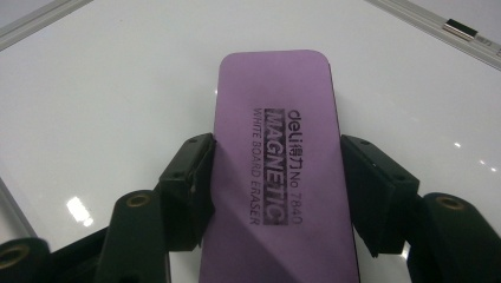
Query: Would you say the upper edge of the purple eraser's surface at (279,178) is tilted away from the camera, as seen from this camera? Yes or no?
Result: yes
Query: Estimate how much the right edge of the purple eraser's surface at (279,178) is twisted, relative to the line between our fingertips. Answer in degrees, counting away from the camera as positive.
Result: -5
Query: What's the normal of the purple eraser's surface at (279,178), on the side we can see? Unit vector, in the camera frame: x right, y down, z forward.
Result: x=-0.08, y=-0.38, z=-0.92
